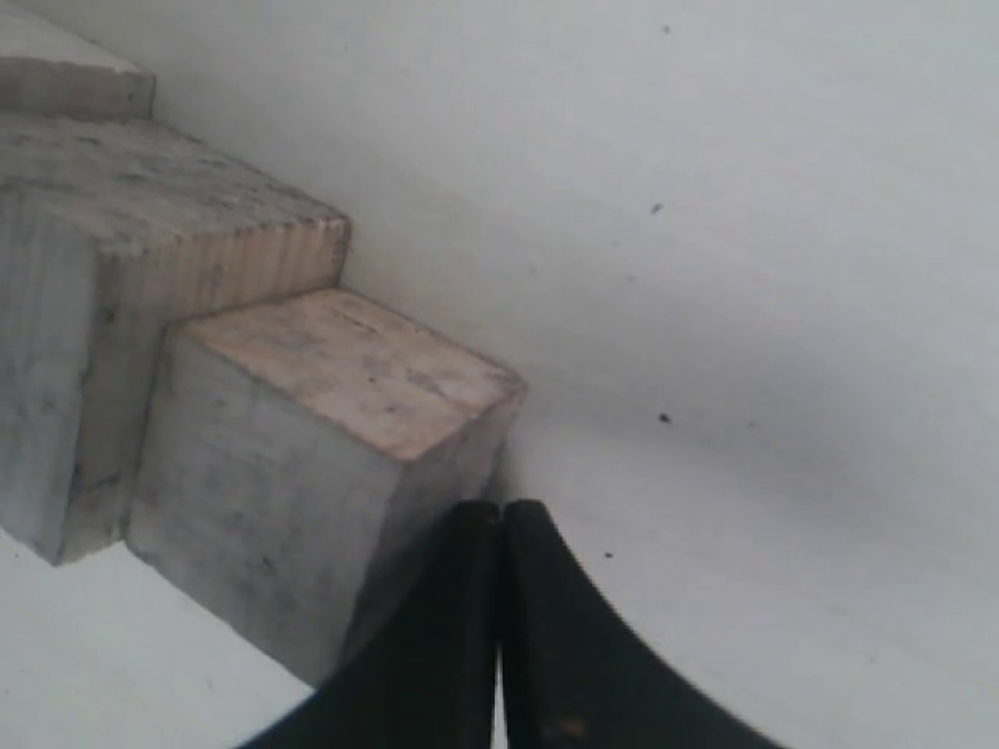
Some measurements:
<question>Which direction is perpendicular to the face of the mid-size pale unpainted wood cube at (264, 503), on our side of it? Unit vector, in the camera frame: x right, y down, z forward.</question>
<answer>(-0.42, 0.22, -0.88)</answer>
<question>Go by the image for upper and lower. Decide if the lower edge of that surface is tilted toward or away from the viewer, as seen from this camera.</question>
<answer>Away.</answer>
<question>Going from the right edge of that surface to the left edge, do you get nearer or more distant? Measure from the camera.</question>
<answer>More distant.</answer>
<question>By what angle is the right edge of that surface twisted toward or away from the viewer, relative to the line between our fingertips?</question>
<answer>26 degrees toward.</answer>
